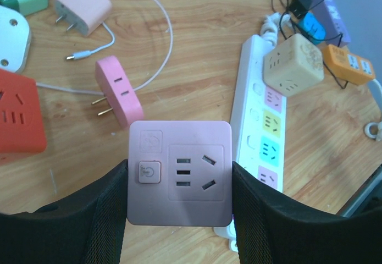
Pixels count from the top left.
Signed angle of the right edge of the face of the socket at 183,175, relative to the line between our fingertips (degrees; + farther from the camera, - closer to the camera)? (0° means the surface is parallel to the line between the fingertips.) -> 1
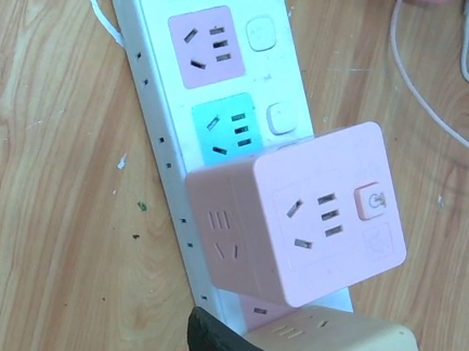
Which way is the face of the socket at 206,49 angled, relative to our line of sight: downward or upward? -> Up
